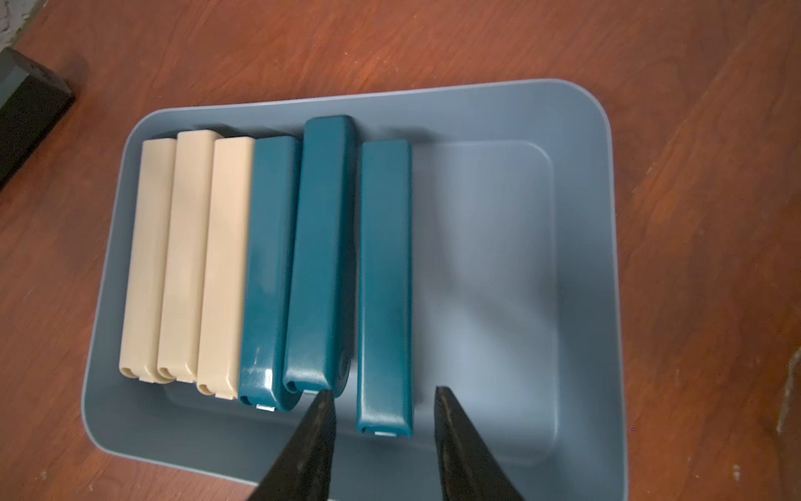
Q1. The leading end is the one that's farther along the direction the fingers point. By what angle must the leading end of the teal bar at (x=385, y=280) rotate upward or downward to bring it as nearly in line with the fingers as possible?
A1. turn it 55 deg down

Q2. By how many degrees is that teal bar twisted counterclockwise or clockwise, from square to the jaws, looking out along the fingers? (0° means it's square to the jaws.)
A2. 1 deg CCW

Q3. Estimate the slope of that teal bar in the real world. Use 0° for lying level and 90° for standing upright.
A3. 0 deg

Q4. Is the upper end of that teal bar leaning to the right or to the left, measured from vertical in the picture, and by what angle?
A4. 0 deg

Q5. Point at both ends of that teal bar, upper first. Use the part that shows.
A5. (x=384, y=139) and (x=385, y=436)

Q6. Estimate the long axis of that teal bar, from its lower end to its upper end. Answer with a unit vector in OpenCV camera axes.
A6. (-0.01, -0.99, 0.14)

